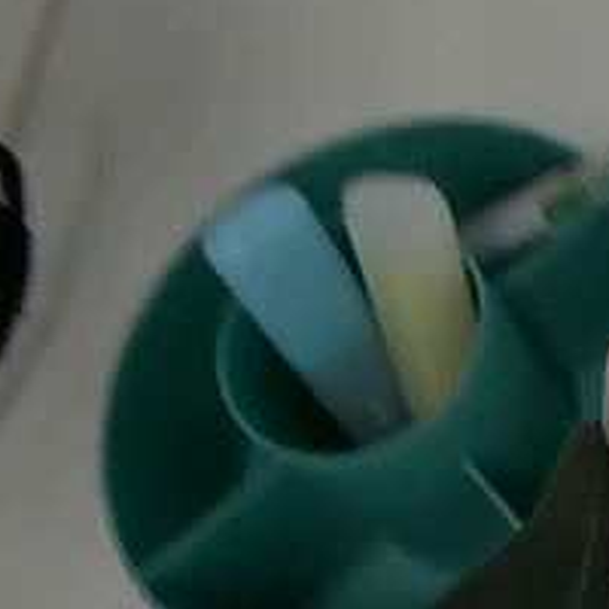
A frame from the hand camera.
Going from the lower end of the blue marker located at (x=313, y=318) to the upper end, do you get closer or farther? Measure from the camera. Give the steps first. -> Ends: upper (x=238, y=200); lower (x=386, y=431)
Axis, lower to upper (right, down, forward): x=-0.43, y=-0.70, z=-0.57
Result: closer
